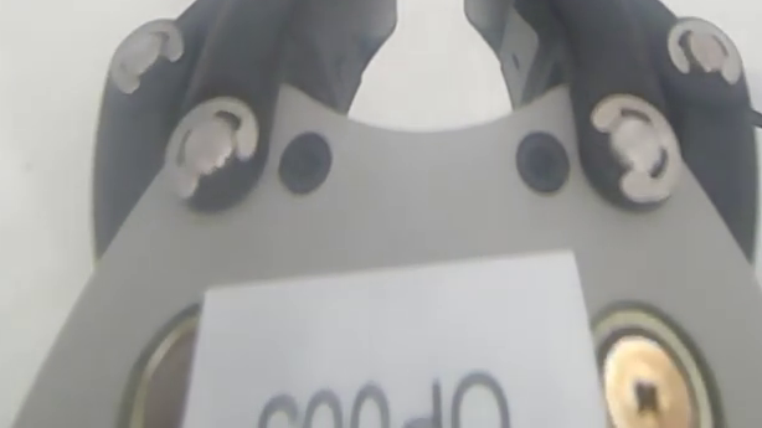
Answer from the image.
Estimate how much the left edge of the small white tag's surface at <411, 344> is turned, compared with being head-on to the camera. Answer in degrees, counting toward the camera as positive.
-3
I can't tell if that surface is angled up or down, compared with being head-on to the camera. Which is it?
Up.
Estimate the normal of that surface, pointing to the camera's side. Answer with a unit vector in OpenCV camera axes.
(-0.08, -0.41, -0.91)
